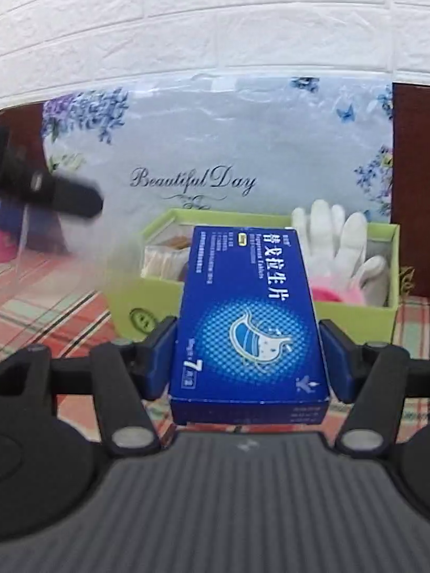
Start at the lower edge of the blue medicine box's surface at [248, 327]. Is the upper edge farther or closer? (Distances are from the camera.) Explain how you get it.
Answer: Normal (right, down, forward): x=-0.02, y=-0.71, z=-0.71
Result: farther
